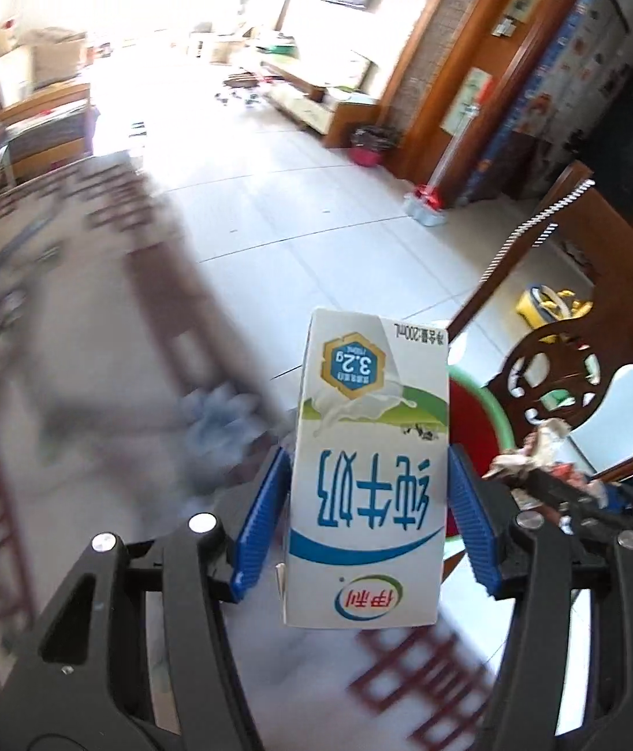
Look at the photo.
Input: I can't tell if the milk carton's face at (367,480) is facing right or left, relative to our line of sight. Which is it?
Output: right
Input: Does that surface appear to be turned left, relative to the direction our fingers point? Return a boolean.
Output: false
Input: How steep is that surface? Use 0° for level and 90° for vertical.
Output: 14 degrees
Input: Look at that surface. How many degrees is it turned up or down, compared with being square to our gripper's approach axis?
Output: up by 35 degrees
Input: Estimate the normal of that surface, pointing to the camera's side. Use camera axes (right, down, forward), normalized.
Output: x=0.08, y=-0.30, z=-0.95
